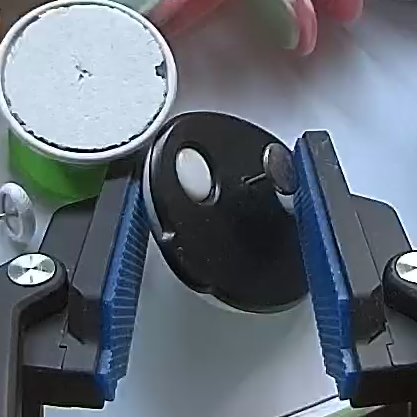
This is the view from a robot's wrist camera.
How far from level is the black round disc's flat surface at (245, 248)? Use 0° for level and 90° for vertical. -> 28 degrees
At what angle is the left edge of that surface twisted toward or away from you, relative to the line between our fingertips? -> Toward me by 33 degrees
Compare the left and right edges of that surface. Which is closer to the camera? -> The left edge
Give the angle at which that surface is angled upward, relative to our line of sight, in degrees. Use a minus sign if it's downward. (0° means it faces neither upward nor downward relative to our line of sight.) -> 2
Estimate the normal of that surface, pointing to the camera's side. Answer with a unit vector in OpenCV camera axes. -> x=0.54, y=-0.07, z=-0.84
